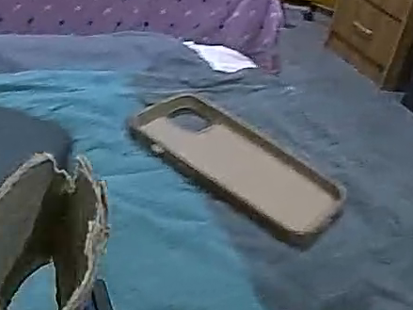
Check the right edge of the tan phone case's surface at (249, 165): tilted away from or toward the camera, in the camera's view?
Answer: away
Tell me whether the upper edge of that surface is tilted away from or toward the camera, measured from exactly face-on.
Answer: away
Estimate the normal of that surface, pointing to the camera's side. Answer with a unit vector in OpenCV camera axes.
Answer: [0.24, -0.82, -0.53]
